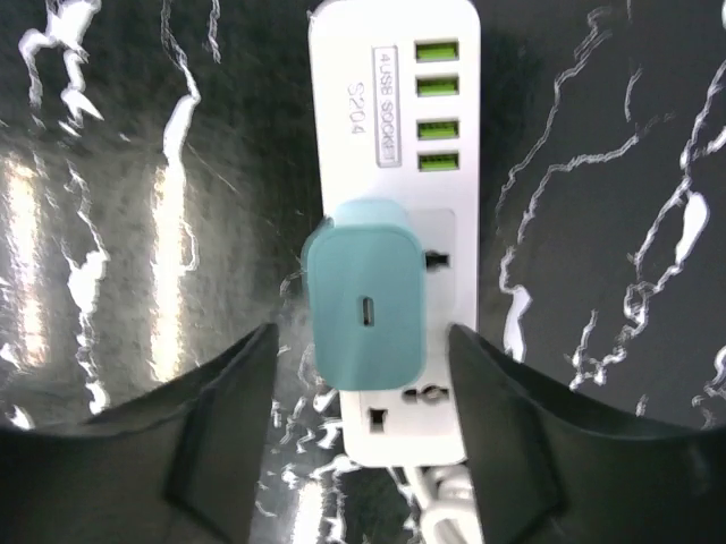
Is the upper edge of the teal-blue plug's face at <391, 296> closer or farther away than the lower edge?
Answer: closer
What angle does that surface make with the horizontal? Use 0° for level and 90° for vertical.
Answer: 1 deg
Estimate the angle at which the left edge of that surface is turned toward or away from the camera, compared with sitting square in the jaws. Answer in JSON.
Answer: {"direction": "away", "degrees": 2}
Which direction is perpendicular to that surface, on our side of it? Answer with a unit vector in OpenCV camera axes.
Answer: (-0.04, 0.27, -0.96)
